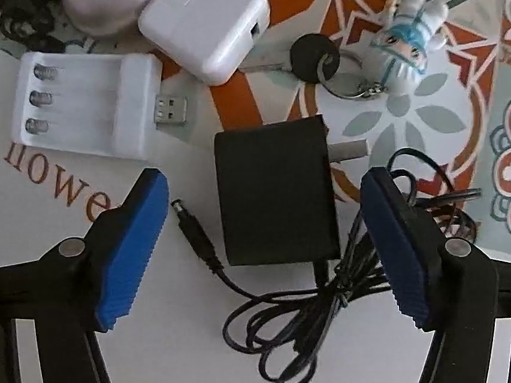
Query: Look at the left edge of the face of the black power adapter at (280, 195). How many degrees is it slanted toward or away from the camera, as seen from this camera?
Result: Away from the camera by 8°
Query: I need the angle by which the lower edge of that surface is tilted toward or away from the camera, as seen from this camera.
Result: Away from the camera by 2°
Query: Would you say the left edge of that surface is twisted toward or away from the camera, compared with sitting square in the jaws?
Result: Away from the camera
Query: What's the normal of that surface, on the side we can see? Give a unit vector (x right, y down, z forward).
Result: (-0.20, 0.03, -0.98)
